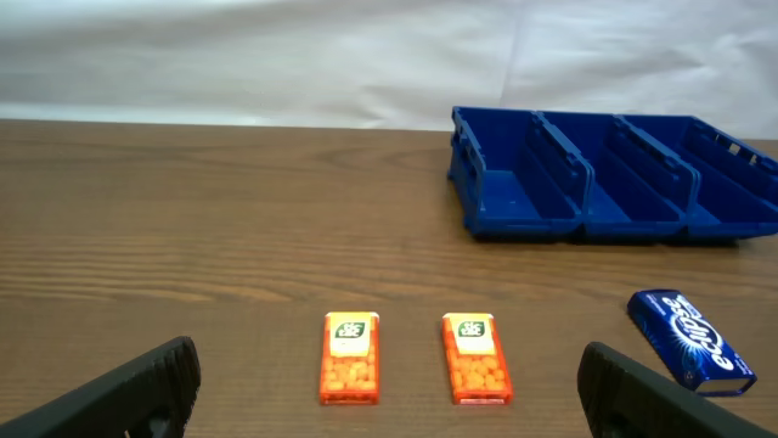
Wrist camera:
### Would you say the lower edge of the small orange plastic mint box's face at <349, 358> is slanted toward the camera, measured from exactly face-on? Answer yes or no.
yes

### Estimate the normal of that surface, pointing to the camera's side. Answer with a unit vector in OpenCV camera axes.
(0.03, -0.77, -0.64)

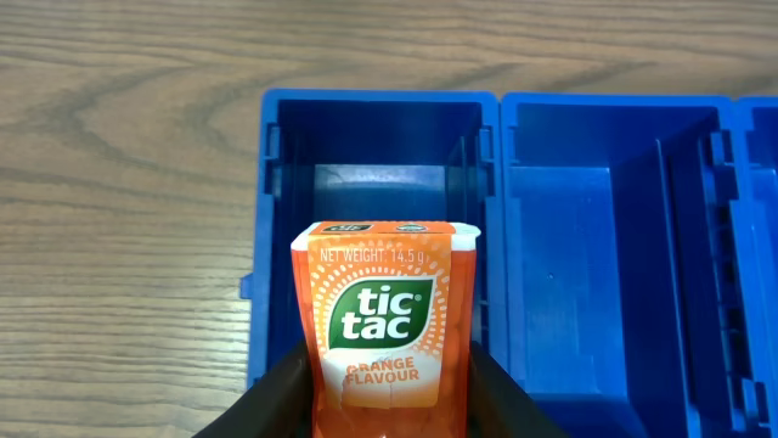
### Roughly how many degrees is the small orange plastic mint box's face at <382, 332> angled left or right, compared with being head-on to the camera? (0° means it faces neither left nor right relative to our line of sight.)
left by 2°

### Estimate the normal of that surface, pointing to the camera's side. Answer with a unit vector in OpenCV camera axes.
(-0.02, 0.16, -0.99)

